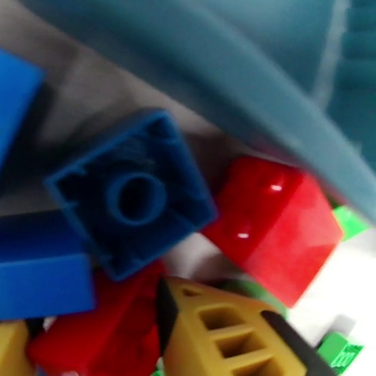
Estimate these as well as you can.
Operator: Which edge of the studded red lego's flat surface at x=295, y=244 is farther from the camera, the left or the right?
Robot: the right edge
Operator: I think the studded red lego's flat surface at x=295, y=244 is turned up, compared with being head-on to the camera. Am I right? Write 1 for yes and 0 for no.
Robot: 0
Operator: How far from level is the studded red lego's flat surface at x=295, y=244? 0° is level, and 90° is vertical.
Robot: 2°
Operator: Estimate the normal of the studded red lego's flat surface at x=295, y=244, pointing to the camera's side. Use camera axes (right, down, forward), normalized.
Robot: x=0.41, y=0.24, z=-0.88
